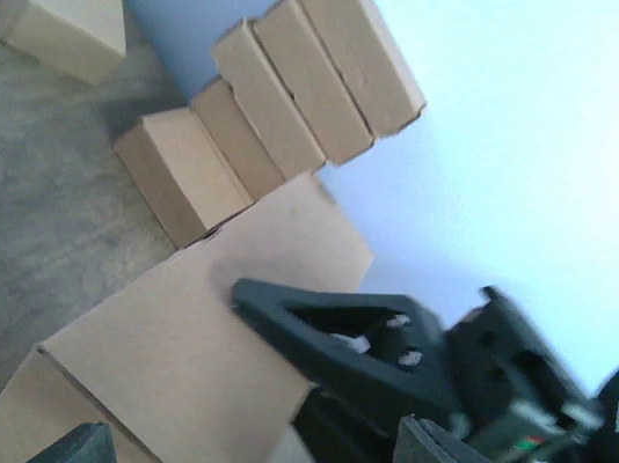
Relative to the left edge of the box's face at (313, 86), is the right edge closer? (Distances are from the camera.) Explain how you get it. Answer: Normal (right, down, forward): [-0.18, 0.35, -0.92]
Result: yes
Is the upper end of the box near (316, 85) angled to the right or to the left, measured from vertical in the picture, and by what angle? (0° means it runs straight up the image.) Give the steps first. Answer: Ends: upper (272, 8); lower (355, 156)
Result: left by 29 deg
